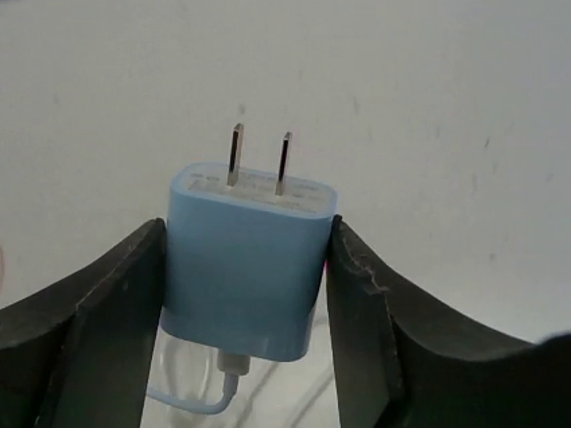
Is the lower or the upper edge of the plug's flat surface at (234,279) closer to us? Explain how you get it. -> Normal (right, down, forward): [-0.11, 0.30, -0.95]
Result: upper
